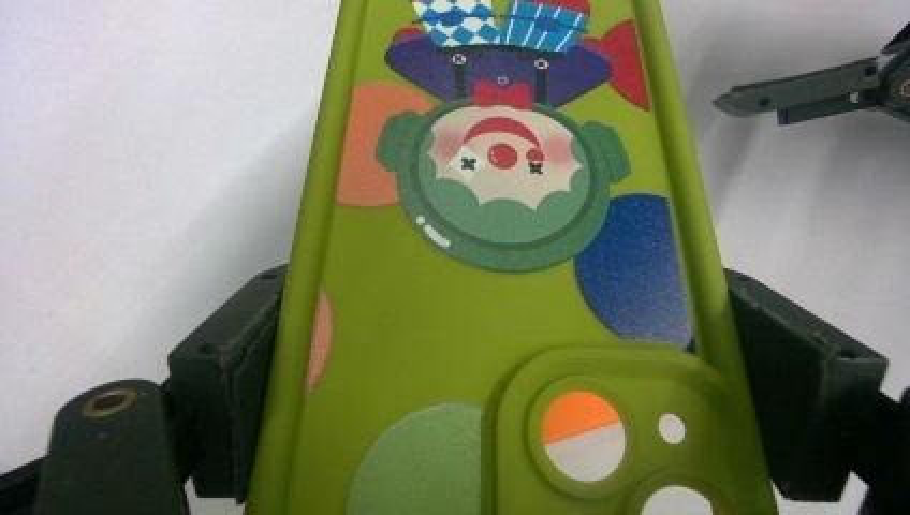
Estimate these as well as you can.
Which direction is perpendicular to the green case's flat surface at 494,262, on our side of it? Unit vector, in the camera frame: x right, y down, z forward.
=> (0.04, -0.40, -0.92)
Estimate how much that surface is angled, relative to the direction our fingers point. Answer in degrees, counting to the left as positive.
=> -3
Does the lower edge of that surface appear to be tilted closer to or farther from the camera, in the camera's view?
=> closer
